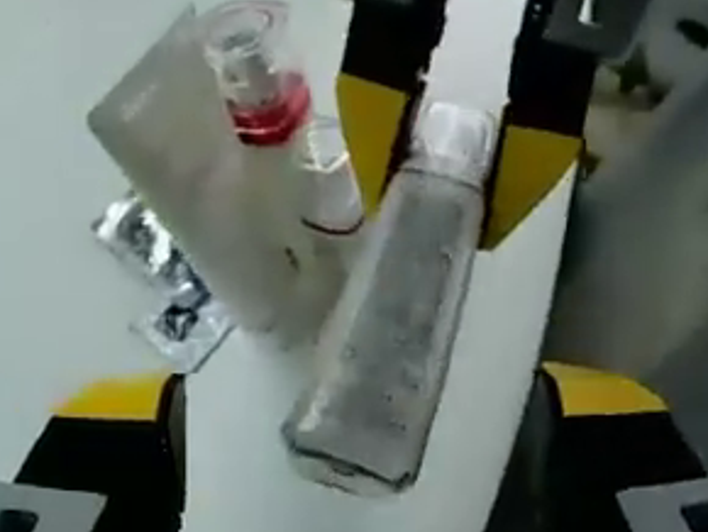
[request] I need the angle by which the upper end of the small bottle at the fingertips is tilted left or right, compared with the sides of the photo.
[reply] 19° right
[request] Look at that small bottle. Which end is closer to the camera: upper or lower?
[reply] lower
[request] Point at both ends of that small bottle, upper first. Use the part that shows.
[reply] (464, 107) and (333, 487)
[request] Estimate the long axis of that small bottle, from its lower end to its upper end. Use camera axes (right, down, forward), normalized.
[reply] [0.32, -0.75, 0.58]
